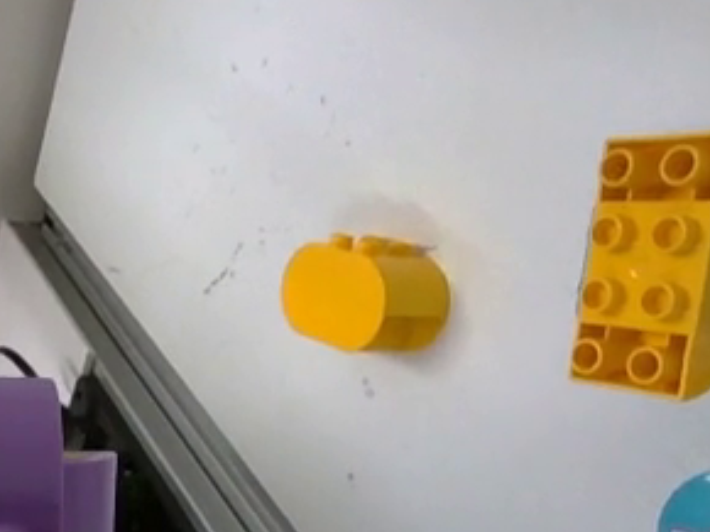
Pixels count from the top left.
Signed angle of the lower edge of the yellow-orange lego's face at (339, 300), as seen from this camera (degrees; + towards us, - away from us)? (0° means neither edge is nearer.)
3
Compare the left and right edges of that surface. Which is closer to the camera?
the right edge
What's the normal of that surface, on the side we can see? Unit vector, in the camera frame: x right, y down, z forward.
[-0.75, -0.05, -0.65]
